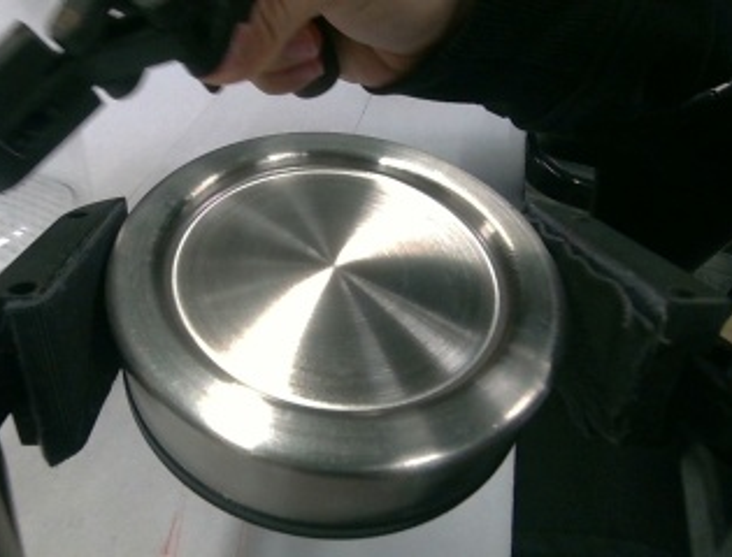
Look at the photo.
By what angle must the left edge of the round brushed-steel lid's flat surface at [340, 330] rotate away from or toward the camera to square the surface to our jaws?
turn it away from the camera by 1°
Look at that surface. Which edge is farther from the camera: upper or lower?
the upper edge
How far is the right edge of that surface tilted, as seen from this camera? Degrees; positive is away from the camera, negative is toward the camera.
6
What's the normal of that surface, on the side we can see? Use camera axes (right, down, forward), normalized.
x=0.12, y=-0.64, z=-0.76
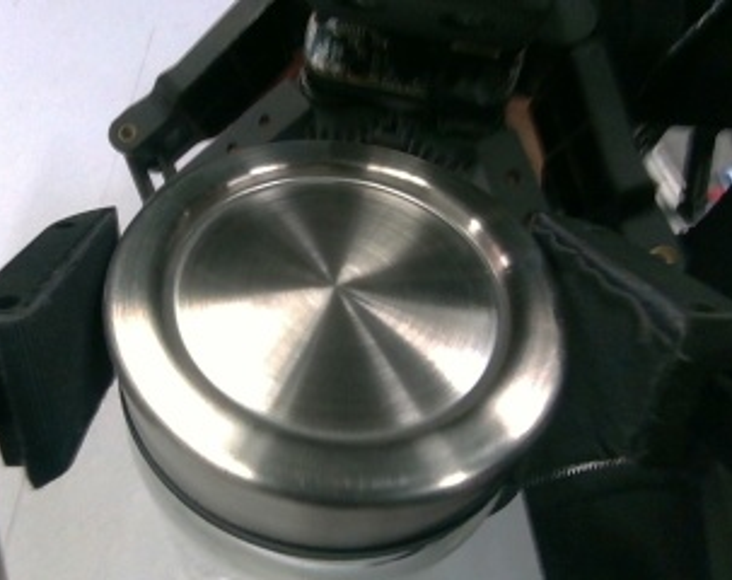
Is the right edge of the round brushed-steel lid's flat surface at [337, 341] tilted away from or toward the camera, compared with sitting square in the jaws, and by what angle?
away from the camera by 3°
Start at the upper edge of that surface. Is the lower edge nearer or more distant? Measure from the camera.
nearer
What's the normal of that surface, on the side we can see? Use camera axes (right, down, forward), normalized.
x=0.18, y=-0.56, z=-0.81
